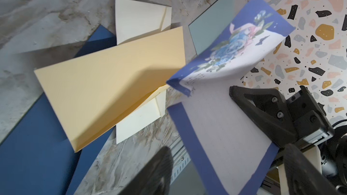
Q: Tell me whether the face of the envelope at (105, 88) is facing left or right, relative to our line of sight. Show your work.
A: Normal (right, down, forward): x=0.72, y=0.29, z=-0.63
Result: right
